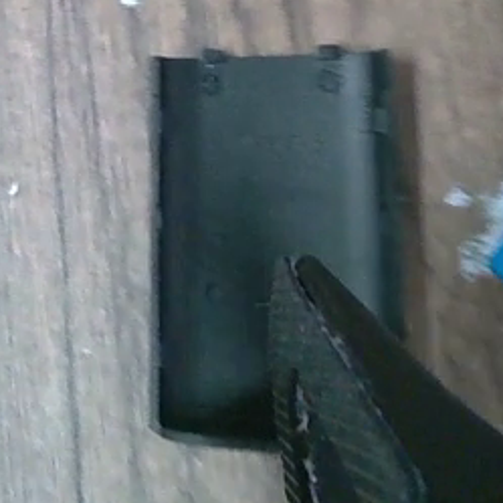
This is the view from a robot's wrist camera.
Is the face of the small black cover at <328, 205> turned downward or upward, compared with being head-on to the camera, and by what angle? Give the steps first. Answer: Normal (right, down, forward): (-0.07, 0.18, -0.98)
Result: down by 7 degrees
